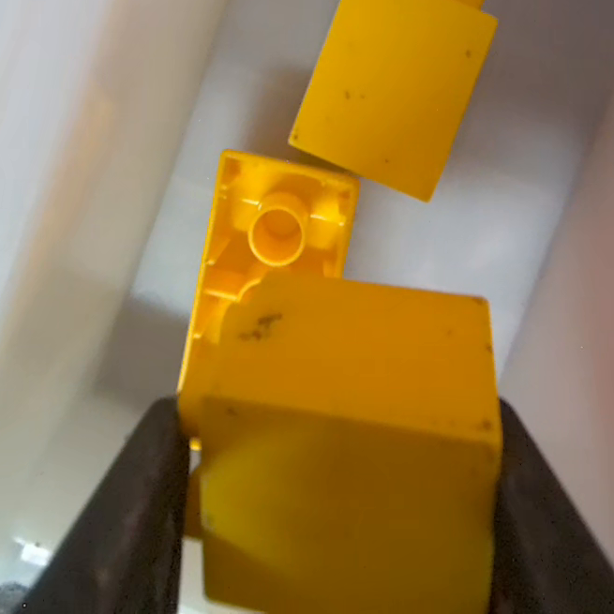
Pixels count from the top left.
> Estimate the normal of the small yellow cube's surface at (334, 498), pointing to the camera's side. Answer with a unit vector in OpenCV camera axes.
[-0.18, 0.51, -0.84]
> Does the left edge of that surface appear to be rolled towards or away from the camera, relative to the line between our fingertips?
Away.
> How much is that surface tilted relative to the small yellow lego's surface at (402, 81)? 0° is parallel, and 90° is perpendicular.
12 deg.
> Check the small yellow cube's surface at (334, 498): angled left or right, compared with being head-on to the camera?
Left.
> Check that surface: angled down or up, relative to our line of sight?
Down.
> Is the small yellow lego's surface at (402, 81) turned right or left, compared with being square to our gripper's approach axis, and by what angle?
Left by 3 deg.
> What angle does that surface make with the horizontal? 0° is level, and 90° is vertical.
1 deg.
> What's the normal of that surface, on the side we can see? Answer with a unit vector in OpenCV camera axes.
[-0.06, 0.37, -0.93]
